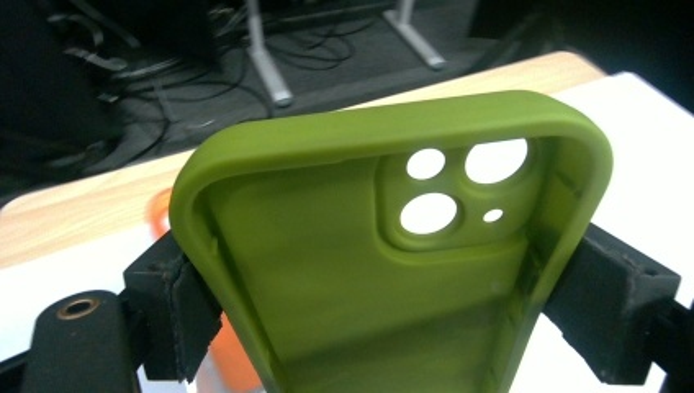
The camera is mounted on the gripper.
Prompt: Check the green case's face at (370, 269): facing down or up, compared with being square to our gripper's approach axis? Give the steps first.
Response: Normal (right, down, forward): x=0.09, y=0.55, z=-0.83
Fingers: x=0.00, y=-0.30, z=0.95
Result: down

